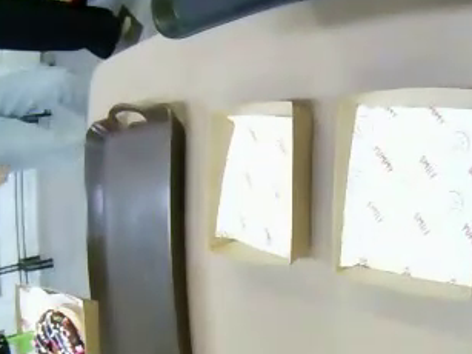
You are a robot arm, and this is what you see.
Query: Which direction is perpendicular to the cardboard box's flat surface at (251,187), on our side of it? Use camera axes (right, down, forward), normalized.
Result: [-0.81, 0.01, -0.59]
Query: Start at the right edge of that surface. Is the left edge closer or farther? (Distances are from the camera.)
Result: Farther.
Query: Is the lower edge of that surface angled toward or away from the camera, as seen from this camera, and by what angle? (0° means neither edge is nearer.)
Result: Away by 2°.
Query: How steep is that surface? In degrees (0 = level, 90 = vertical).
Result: 0°.
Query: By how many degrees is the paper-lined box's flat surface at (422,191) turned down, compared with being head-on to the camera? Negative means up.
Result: 1
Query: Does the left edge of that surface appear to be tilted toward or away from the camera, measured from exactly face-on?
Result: Away.
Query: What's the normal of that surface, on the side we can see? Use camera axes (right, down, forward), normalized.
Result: [-0.81, 0.02, -0.59]
